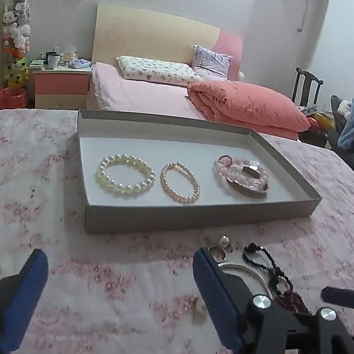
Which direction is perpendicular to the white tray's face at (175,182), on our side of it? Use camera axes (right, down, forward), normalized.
[0.28, -0.79, -0.54]
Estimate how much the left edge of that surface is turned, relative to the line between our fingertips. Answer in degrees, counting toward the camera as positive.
8
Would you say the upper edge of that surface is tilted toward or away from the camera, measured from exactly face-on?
away from the camera
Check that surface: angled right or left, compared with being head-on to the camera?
right
